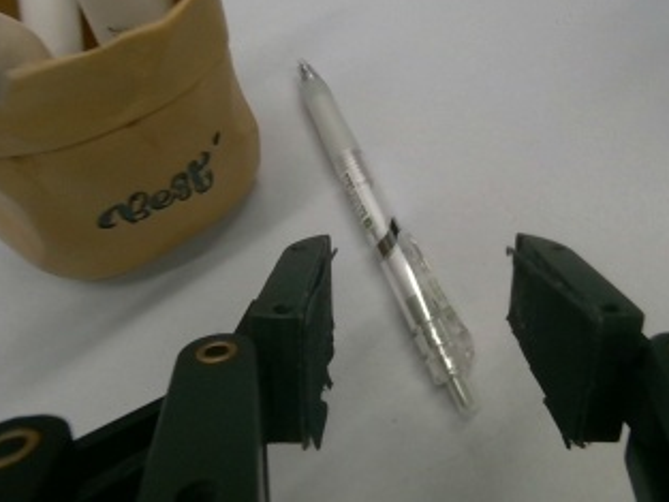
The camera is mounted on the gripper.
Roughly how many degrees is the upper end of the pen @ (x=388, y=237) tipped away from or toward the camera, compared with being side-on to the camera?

away by 27°

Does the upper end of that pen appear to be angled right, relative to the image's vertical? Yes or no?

no

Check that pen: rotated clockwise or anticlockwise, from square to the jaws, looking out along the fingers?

anticlockwise

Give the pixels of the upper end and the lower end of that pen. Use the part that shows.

(x=297, y=64) and (x=478, y=409)

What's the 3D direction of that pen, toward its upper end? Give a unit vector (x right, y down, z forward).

x=-0.38, y=-0.83, z=0.41

